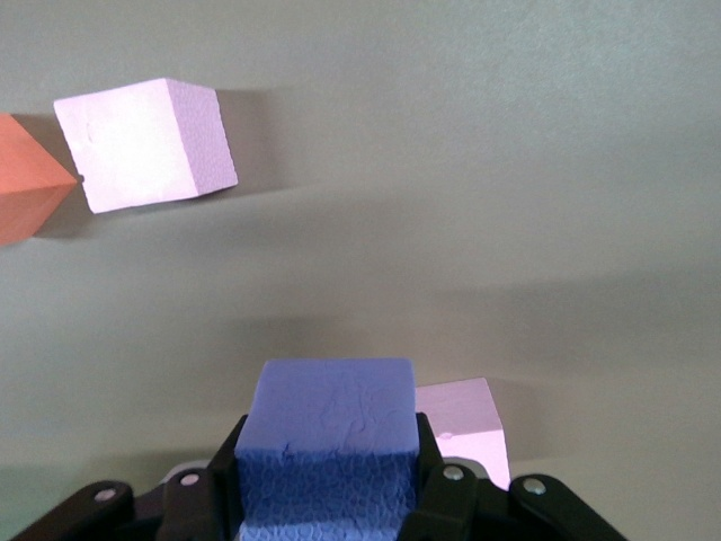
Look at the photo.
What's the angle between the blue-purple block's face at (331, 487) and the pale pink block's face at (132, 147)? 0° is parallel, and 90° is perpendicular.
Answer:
15 degrees
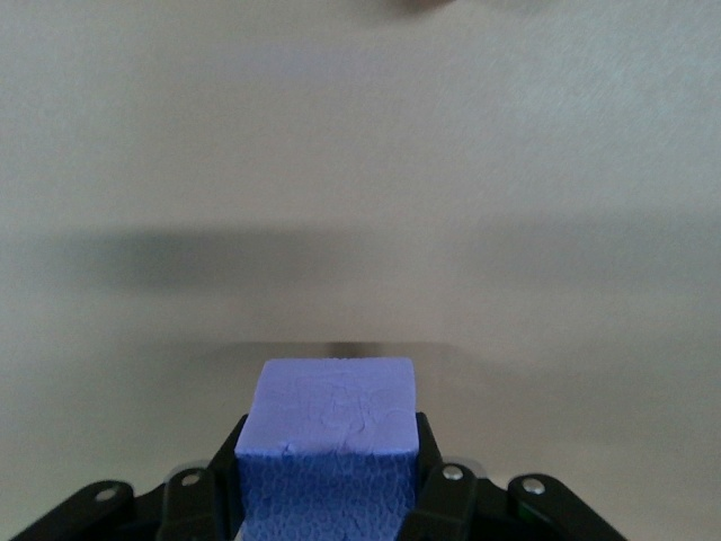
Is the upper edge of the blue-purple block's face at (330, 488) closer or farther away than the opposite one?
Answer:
closer
